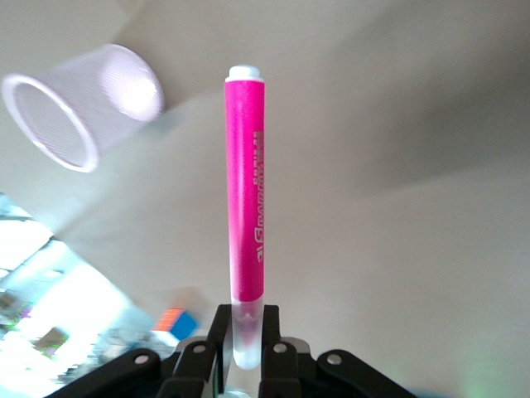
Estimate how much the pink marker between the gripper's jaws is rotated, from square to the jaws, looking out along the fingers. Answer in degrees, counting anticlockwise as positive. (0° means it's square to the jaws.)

-2

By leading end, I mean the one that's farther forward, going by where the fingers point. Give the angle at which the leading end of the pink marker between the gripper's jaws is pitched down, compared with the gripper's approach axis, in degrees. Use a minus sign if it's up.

73

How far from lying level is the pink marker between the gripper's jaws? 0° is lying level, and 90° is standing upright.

21 deg

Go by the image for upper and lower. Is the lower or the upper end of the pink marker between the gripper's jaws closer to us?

upper

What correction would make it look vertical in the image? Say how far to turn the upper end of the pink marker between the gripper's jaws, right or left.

0 deg

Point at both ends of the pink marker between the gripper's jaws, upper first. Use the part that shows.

[245, 65] and [247, 368]

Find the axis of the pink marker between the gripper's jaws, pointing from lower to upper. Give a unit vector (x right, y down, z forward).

(0.01, -0.93, -0.36)

